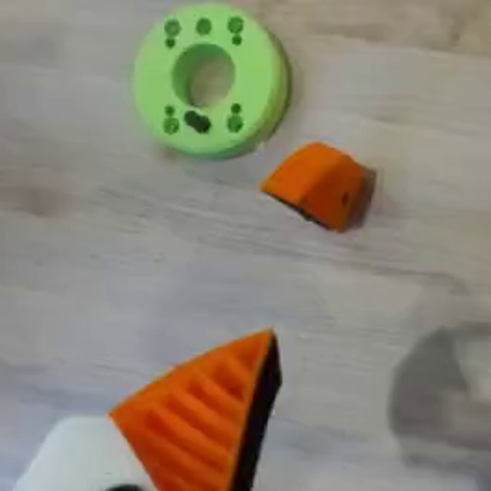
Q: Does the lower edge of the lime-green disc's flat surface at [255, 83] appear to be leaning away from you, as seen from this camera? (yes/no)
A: no
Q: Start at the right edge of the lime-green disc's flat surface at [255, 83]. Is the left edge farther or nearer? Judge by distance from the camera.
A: farther
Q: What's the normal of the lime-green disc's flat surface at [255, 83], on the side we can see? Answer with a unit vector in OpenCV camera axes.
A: x=-0.37, y=-0.12, z=-0.92
